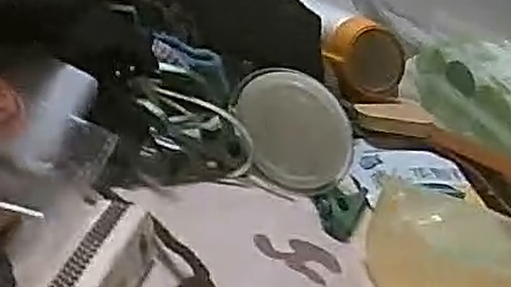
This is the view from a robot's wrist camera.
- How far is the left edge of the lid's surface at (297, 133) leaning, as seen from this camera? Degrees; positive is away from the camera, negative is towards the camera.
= 15
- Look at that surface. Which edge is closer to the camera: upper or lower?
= The upper edge
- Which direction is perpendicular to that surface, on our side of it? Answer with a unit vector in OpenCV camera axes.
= (-0.30, 0.23, -0.93)
